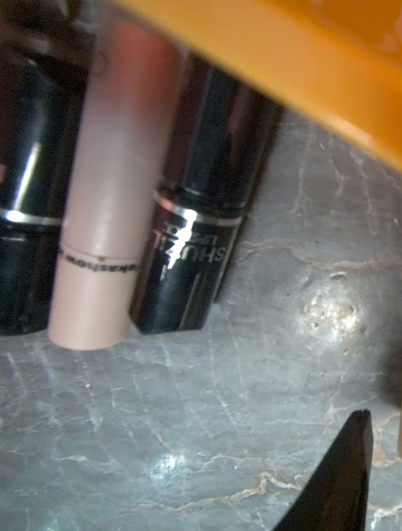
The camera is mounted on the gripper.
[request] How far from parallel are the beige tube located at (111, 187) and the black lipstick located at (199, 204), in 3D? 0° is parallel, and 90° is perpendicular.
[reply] 2°.
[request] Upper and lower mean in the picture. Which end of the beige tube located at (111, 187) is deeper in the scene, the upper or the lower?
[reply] Lower.
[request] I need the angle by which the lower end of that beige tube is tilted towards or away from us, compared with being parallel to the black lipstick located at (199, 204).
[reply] 0°.
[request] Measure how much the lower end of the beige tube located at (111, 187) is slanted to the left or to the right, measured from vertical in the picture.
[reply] 10° left.
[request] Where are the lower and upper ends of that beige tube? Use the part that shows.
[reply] (82, 349) and (141, 23)
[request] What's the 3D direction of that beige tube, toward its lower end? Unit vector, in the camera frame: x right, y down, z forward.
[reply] (-0.20, 0.88, 0.44)
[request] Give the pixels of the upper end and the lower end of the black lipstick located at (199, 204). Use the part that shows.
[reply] (237, 78) and (161, 335)
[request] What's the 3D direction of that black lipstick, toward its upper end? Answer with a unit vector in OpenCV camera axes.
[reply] (0.23, -0.87, -0.44)
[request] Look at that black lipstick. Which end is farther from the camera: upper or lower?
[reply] Lower.
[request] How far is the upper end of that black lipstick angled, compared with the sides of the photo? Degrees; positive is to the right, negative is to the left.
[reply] 16
